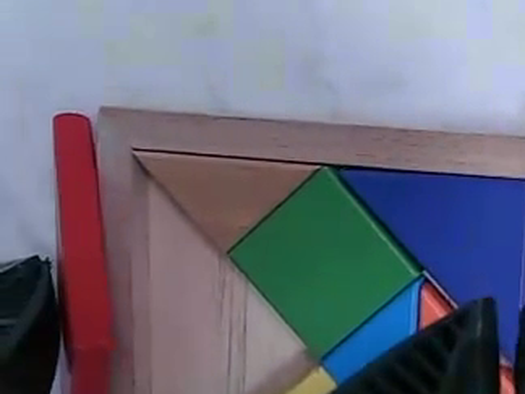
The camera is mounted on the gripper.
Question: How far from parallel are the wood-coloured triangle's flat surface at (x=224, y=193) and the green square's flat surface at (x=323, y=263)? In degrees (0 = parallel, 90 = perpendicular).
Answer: 2°

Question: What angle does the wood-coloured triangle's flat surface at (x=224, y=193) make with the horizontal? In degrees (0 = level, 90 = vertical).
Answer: 4°

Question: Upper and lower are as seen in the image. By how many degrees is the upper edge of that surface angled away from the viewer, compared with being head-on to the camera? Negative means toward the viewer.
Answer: -7

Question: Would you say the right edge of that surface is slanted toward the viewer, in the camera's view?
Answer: yes

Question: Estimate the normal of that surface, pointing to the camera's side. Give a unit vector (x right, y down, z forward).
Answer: (-0.47, 0.11, -0.87)

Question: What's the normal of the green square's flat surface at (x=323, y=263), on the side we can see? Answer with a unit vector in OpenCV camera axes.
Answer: (-0.45, 0.13, -0.88)

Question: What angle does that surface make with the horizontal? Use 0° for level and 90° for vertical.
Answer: 2°

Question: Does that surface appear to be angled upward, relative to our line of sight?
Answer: no

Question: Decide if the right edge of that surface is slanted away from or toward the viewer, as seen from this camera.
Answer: toward

